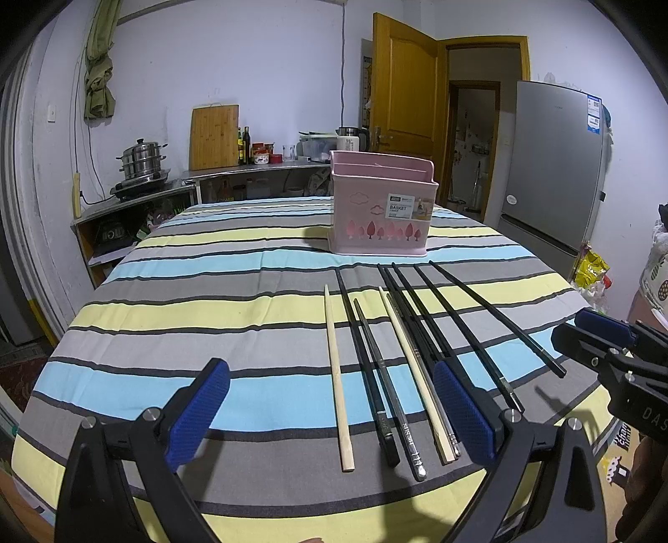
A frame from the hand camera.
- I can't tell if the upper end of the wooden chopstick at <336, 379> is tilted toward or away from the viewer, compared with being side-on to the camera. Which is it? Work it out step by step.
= Ends: upper <325, 285>; lower <348, 471>
Axis, lower to upper (right, down, forward): x=-0.09, y=-0.49, z=0.87
Result: Away from the viewer.
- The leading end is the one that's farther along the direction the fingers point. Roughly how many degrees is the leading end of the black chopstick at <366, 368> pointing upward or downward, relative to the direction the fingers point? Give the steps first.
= Ends: upper <336, 268>; lower <394, 467>
Axis, lower to upper (right, down, forward): x=-0.14, y=-0.49, z=0.86
Fingers: x=-0.02, y=-0.20, z=0.98
Result: Upward by 18°.
